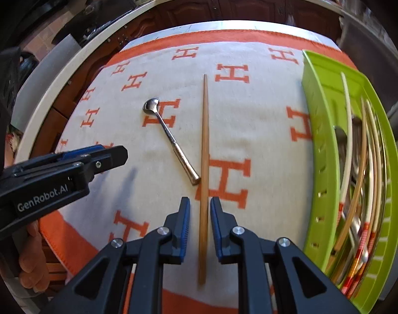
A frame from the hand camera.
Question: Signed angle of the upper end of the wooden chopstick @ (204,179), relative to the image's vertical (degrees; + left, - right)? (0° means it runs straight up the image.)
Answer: -1

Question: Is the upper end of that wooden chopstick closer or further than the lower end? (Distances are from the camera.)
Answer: further

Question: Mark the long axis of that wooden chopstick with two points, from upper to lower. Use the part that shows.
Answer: (205,74) and (201,284)

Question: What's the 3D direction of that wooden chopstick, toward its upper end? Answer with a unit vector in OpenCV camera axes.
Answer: x=0.03, y=-0.92, z=0.38

